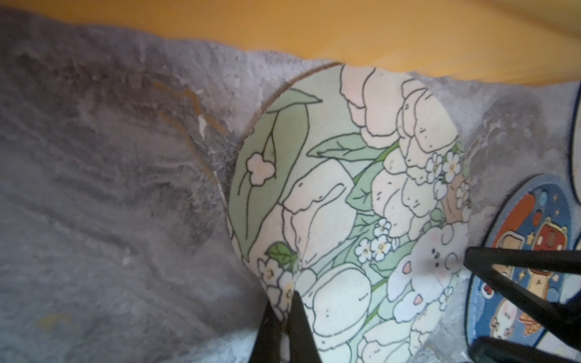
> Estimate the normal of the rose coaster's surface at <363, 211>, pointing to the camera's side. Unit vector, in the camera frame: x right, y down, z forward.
(0.38, 0.14, -0.91)
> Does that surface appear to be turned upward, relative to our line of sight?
no
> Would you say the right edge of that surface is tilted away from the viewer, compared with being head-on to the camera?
yes
